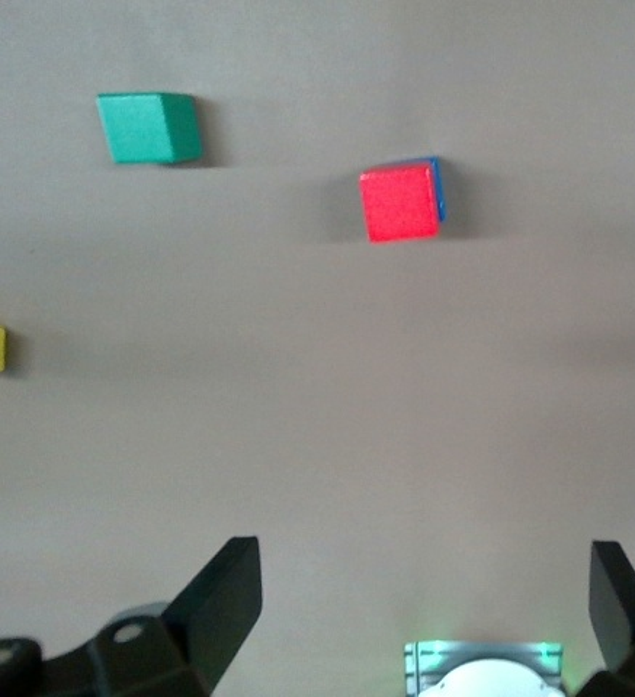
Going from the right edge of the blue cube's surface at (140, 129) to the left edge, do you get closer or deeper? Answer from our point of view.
deeper

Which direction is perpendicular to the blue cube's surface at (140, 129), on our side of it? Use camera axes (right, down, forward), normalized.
[-0.22, 0.39, -0.89]

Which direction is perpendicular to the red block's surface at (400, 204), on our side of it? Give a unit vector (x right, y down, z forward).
[-0.24, 0.37, -0.90]

